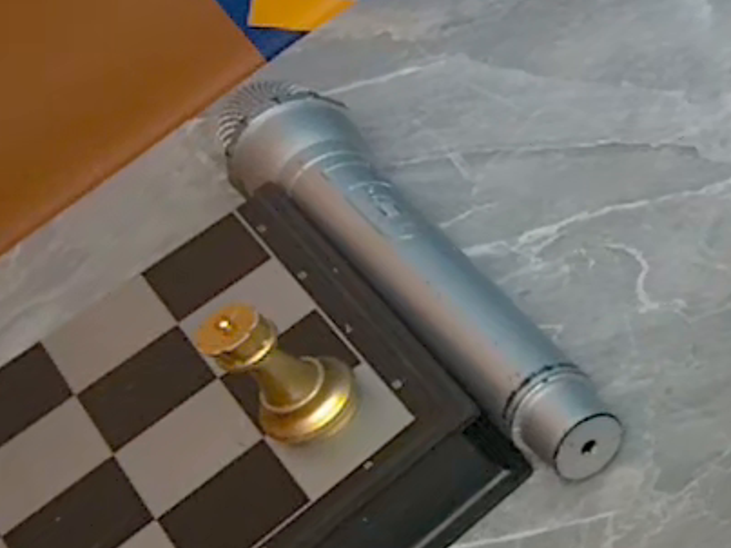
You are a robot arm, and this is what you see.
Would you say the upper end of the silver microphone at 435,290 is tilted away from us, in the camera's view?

Yes.

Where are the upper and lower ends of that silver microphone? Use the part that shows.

242,88 and 604,467

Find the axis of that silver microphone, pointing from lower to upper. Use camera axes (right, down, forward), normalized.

[-0.42, -0.51, 0.75]

